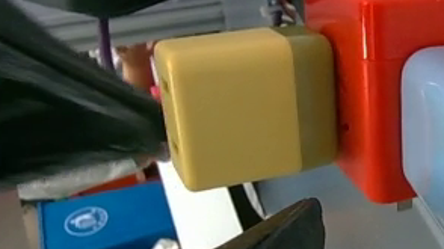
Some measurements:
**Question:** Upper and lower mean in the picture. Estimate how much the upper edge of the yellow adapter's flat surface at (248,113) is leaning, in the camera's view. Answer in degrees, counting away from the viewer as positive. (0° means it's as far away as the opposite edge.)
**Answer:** -12

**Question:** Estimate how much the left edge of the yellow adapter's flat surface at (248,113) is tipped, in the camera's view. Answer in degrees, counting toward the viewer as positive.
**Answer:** 9

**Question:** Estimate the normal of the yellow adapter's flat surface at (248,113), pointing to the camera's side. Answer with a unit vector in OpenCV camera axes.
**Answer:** [0.12, 0.22, -0.97]

